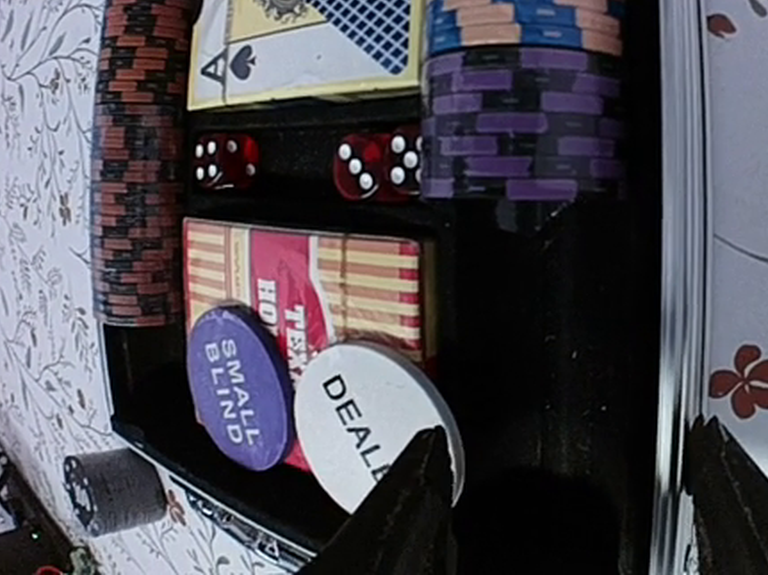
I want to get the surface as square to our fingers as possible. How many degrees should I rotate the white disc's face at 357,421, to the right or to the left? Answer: turn it right by 23 degrees
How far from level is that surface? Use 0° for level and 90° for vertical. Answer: 2 degrees
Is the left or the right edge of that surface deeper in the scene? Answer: left
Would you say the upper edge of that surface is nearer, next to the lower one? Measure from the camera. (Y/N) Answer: Y
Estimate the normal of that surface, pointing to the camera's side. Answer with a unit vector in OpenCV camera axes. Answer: x=-0.61, y=0.15, z=-0.78
